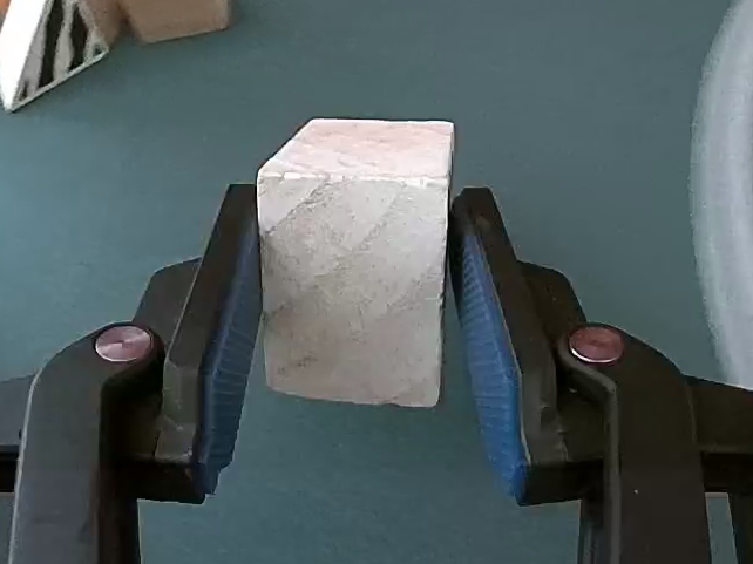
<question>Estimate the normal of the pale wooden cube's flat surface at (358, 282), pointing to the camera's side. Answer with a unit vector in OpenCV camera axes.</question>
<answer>x=-0.14, y=0.41, z=-0.90</answer>
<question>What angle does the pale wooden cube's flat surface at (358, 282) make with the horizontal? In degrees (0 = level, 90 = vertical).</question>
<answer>49 deg</answer>
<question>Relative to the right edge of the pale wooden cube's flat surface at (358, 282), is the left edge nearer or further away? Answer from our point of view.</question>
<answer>further away</answer>
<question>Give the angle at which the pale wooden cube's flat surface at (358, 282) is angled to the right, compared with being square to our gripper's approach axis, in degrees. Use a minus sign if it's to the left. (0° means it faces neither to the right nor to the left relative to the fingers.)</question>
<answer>-10</answer>
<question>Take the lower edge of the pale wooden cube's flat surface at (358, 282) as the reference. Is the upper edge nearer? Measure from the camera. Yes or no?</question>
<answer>yes</answer>
